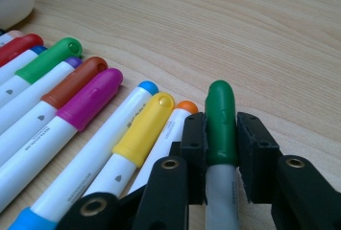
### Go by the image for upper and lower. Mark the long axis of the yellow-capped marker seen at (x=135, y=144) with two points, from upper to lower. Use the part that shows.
(x=168, y=93) and (x=97, y=203)

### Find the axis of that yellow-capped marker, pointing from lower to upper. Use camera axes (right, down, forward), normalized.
x=0.48, y=-0.80, z=0.36

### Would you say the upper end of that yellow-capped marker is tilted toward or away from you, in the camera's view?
Away

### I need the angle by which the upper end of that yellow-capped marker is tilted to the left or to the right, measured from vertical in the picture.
33° right

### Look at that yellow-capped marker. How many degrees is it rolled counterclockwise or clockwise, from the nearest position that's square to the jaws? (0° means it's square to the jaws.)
33° CW

